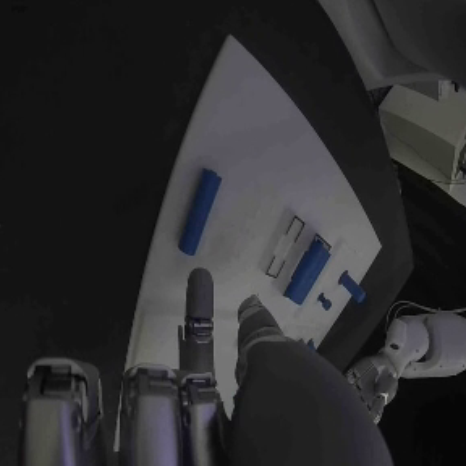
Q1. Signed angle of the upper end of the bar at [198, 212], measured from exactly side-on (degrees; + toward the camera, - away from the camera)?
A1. 8

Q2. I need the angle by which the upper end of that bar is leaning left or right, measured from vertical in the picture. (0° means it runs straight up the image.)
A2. Right by 18 deg

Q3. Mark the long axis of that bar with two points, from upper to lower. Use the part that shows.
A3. [212, 170] and [185, 254]

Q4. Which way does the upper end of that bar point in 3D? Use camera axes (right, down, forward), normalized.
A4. (0.42, -0.90, -0.13)

